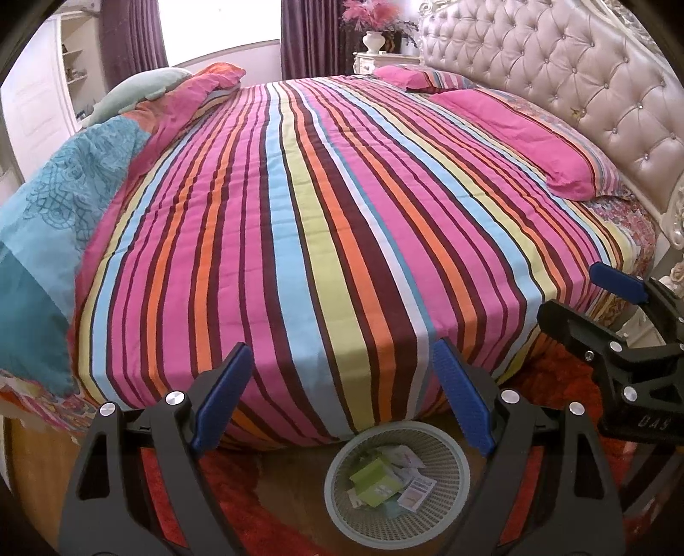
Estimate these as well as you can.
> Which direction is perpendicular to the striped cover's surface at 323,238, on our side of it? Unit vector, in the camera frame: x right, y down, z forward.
[0.00, -0.61, -0.79]
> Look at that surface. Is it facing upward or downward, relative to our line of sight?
Up
